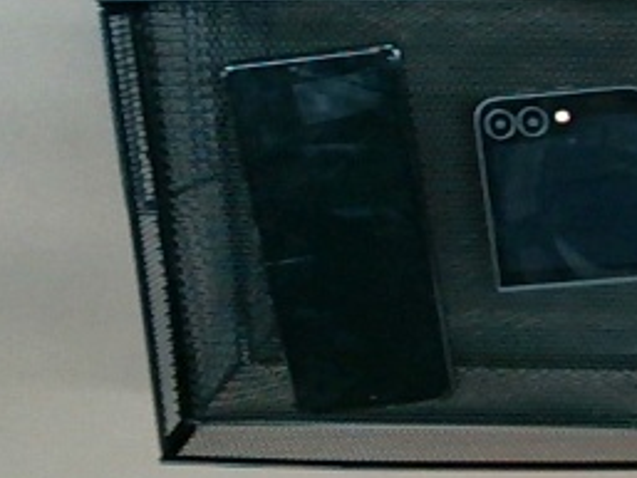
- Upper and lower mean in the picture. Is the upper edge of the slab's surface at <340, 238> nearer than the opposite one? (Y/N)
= Y
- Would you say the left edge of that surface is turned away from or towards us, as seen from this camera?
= away
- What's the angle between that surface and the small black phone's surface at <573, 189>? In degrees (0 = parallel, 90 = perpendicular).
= 3°
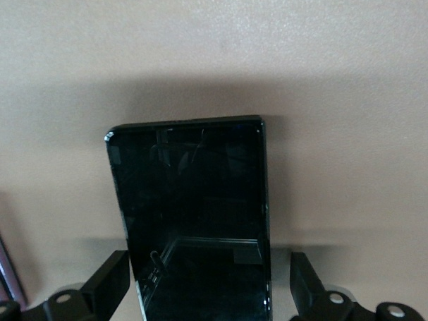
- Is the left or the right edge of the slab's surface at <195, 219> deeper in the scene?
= left
